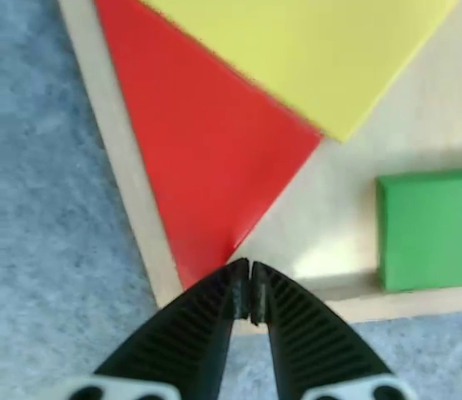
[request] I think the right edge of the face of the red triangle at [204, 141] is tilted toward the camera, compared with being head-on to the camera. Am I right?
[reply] Yes
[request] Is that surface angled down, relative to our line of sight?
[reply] Yes
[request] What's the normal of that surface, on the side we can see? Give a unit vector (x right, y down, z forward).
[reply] (-0.09, 0.36, -0.93)
